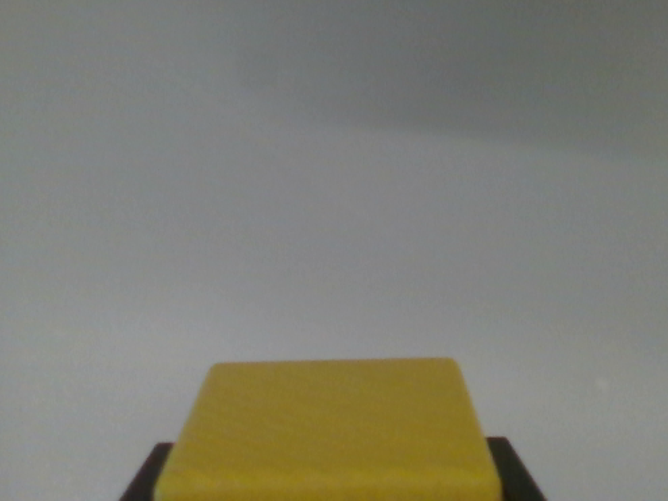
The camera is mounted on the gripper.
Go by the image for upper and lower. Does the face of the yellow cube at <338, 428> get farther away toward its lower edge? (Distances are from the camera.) No
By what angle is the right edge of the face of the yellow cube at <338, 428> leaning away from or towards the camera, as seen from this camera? 1 deg towards the camera
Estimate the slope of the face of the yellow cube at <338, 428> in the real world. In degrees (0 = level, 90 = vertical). 86 deg
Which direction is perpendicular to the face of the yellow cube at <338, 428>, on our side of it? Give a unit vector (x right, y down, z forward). [-0.01, -0.95, -0.30]
